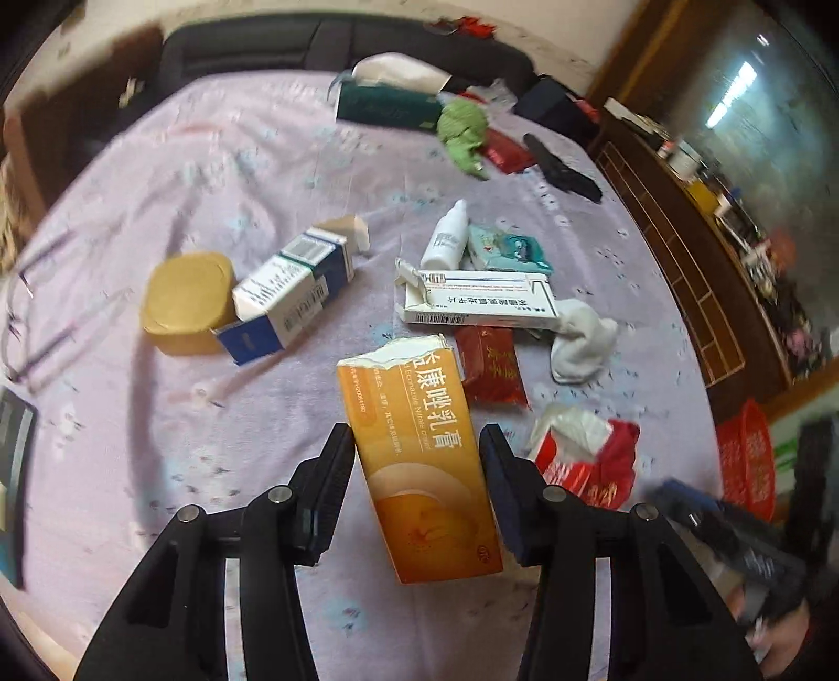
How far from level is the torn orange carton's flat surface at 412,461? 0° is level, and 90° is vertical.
29°
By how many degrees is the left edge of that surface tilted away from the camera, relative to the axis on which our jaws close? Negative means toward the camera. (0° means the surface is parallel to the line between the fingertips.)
8
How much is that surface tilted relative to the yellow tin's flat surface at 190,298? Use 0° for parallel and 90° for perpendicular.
29°
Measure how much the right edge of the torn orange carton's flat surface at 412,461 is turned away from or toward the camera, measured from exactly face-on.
toward by 9°
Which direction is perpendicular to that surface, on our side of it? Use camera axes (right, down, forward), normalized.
x=-0.13, y=-0.17, z=-0.98
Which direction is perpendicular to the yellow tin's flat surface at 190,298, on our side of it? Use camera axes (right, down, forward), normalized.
x=0.26, y=-0.46, z=-0.85
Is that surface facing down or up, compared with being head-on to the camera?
up
